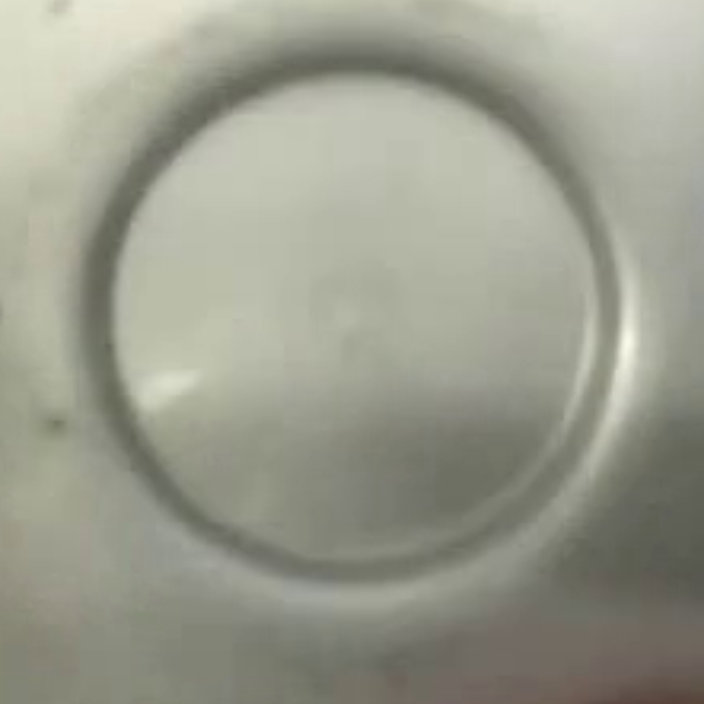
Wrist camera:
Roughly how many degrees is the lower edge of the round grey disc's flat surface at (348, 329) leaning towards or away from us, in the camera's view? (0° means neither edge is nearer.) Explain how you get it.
Normal (right, down, forward): (-0.01, 0.15, -0.99)
Result: Away by 8 deg.
